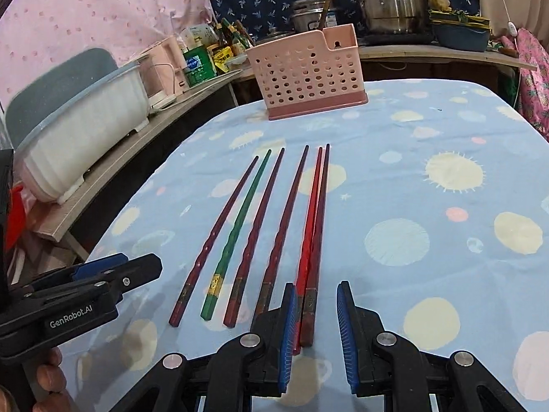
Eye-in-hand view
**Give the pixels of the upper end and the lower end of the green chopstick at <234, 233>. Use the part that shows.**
<270, 149> and <204, 320>

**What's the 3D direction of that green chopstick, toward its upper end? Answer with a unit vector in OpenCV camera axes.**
x=0.20, y=-0.66, z=0.72

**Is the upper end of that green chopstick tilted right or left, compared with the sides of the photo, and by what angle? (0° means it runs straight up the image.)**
21° right

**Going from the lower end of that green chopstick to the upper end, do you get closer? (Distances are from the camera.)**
Nope

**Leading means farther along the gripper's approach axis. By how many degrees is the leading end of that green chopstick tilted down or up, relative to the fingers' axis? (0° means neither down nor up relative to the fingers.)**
32° up

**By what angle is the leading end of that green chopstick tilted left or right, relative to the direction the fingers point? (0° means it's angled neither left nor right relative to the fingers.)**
6° right

